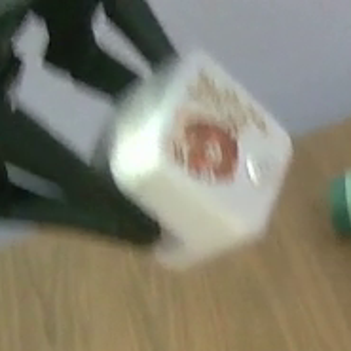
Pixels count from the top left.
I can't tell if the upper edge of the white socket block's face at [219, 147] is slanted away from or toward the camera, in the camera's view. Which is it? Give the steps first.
Normal (right, down, forward): x=0.56, y=-0.28, z=-0.78
Result: away
